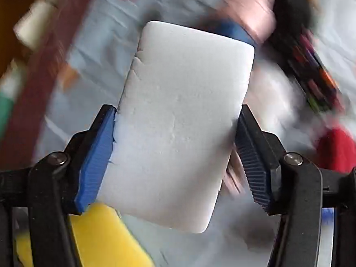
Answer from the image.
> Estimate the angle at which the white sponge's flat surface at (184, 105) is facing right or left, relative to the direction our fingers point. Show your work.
Normal (right, down, forward): [-0.03, -0.07, -1.00]
Fingers: [-0.02, -0.58, 0.82]
Result: left by 4 degrees
